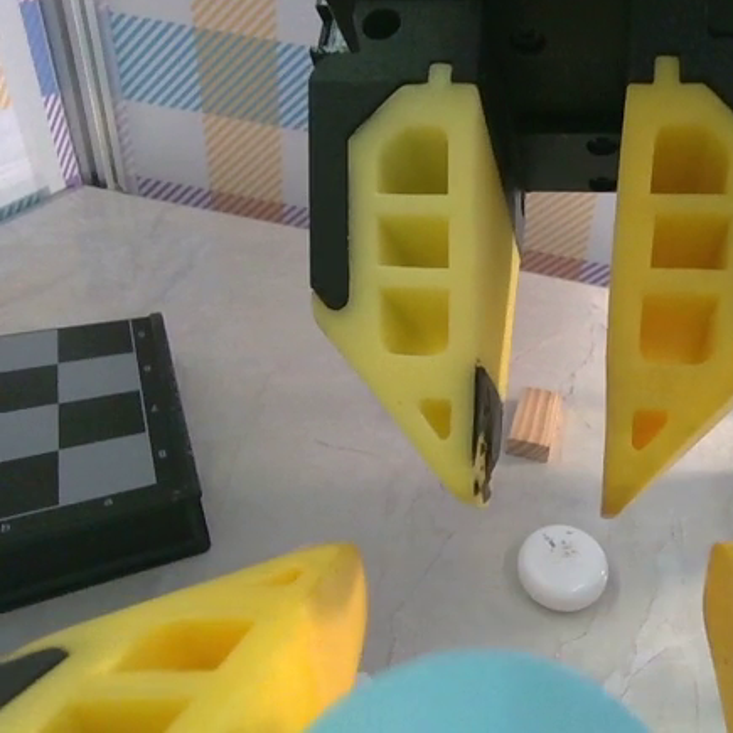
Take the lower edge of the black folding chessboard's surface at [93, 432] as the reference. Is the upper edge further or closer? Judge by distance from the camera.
further
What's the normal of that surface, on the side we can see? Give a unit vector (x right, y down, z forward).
x=0.01, y=-0.81, z=-0.59
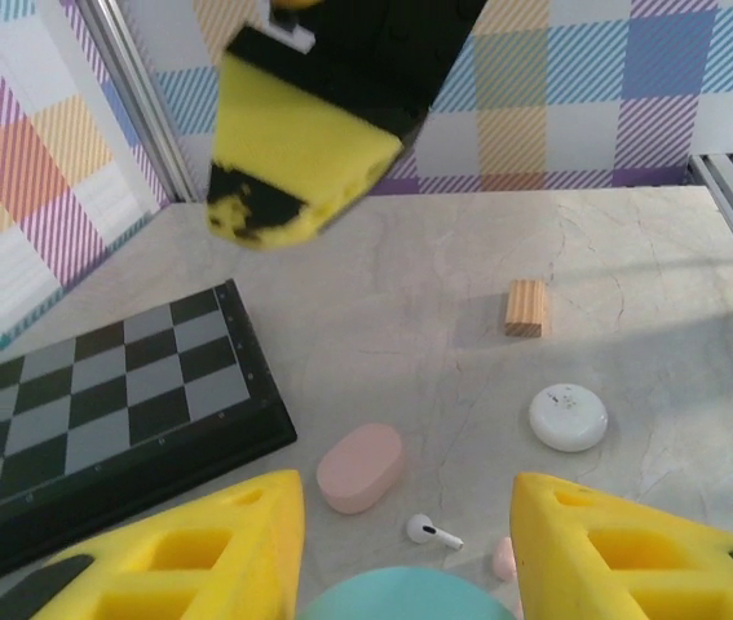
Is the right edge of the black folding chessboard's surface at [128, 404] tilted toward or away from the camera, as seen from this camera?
toward the camera
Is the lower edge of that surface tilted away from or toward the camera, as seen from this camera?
toward the camera
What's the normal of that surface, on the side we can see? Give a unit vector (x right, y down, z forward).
x=-0.18, y=-0.78, z=-0.60
